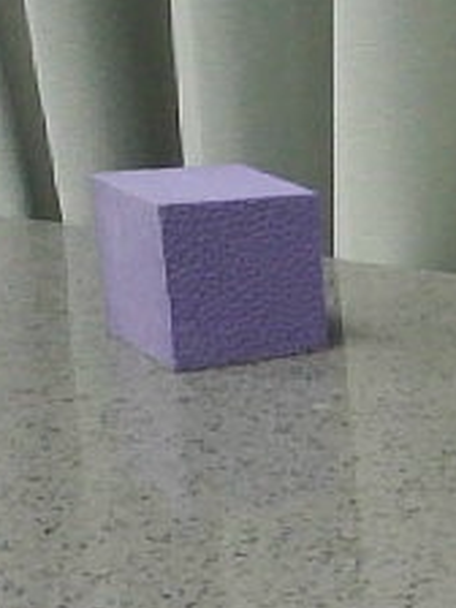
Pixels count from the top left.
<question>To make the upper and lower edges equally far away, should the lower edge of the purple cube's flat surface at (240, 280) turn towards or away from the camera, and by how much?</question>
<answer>turn it towards the camera by 12°</answer>
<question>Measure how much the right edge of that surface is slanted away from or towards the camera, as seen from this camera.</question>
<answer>away from the camera by 28°</answer>
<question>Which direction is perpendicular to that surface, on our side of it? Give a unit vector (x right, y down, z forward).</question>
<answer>[0.45, 0.20, -0.87]</answer>
